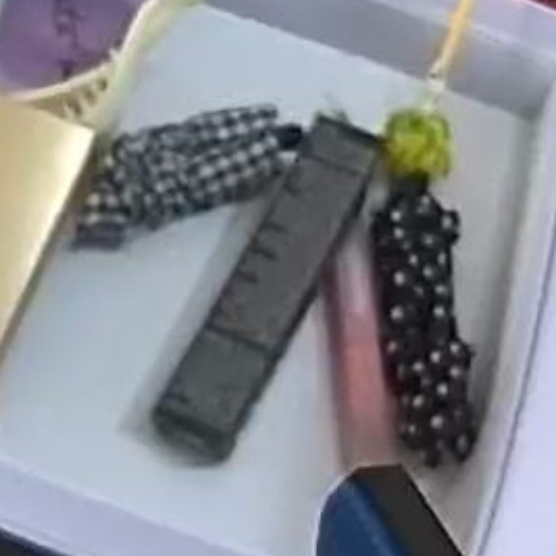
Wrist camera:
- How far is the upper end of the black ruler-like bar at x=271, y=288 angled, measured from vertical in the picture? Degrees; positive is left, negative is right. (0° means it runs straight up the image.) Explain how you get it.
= Ends: upper x=353, y=123; lower x=184, y=450
Result: -27
